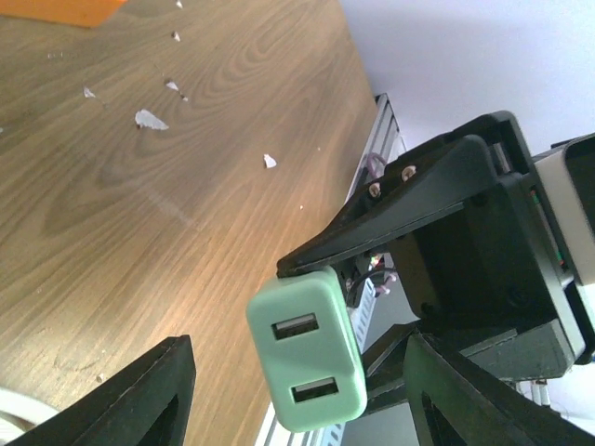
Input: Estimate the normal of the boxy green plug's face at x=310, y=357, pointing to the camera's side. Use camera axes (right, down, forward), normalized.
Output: x=-0.05, y=-0.01, z=-1.00
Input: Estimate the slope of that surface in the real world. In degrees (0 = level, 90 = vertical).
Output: 61°
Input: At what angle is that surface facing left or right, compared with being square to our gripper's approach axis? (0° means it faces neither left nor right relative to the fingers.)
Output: left by 3°
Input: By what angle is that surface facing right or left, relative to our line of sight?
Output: left by 1°
